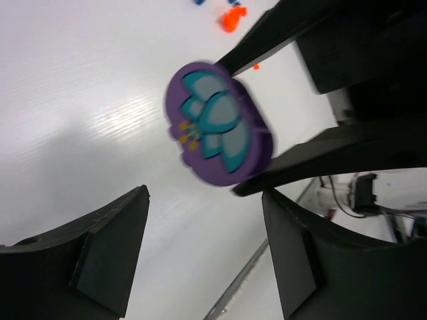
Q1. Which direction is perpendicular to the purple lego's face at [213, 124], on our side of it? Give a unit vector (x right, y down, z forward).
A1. [-0.47, 0.05, -0.88]

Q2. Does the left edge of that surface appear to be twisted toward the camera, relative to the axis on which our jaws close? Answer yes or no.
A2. No

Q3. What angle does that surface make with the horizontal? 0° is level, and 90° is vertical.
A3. 68 degrees

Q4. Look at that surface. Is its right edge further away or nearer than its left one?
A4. Nearer

